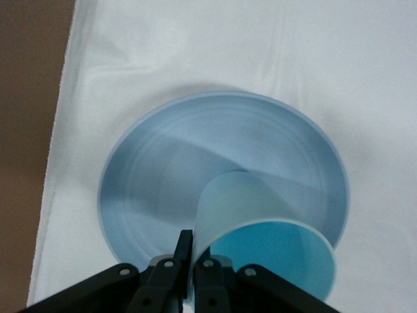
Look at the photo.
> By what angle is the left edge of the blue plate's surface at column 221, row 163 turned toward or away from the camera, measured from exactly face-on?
Toward by 4 degrees
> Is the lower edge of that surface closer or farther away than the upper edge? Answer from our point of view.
Farther away
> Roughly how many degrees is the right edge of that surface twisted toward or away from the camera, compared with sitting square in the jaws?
Away by 1 degree
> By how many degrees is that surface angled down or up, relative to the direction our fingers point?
Down by 12 degrees
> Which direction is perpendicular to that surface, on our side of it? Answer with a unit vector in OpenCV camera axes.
(0.01, 0.28, -0.96)
